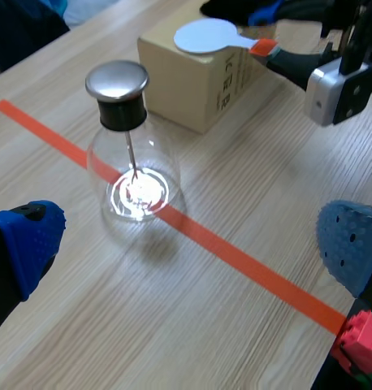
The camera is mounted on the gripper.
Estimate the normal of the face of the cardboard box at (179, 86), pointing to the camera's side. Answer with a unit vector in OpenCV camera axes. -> x=-0.57, y=0.67, z=-0.47
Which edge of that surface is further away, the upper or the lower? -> lower
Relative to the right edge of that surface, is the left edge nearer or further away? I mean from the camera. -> further away
